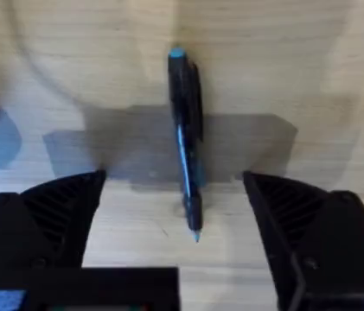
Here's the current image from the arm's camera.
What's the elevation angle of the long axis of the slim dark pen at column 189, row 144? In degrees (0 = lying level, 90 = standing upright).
0 degrees.

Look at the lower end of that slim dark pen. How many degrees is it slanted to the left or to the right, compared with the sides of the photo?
4 degrees to the right.

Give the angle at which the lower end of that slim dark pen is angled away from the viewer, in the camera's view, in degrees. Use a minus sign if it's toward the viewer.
41

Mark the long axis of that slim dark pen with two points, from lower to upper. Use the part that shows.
column 195, row 241 and column 183, row 47

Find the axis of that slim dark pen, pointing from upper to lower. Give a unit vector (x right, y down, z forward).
(0.07, 0.78, 0.62)

